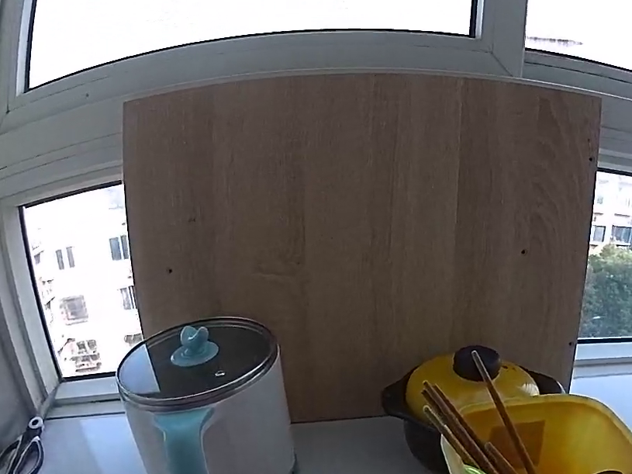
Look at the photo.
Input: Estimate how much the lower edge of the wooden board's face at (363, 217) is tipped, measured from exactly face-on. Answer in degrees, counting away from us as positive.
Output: 6
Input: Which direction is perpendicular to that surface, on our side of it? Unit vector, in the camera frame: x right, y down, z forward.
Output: x=-0.03, y=0.15, z=-0.99
